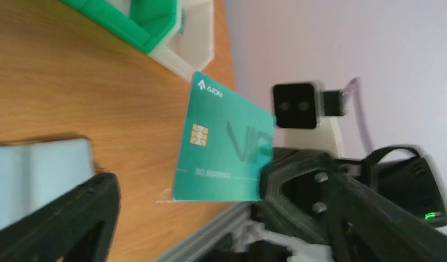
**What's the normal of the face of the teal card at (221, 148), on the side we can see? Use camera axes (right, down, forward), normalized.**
x=0.80, y=0.06, z=-0.60

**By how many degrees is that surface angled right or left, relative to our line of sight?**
right by 53 deg

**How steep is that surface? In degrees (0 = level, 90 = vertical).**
15 deg

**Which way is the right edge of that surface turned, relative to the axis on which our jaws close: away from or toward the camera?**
away

